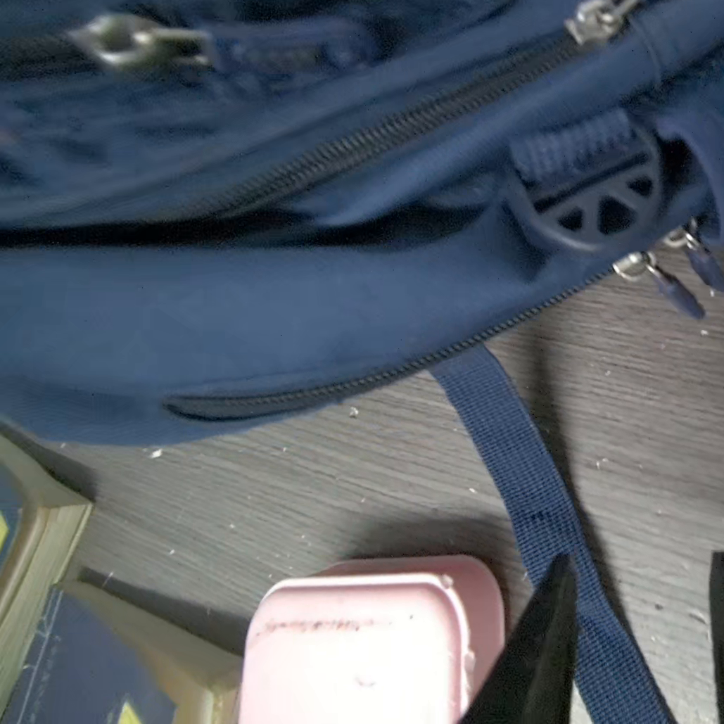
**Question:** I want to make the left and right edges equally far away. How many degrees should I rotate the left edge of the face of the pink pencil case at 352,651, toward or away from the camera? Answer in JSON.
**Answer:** {"turn": "toward", "degrees": 45}

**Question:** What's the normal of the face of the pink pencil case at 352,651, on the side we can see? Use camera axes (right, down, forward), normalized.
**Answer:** x=-0.71, y=-0.08, z=-0.70

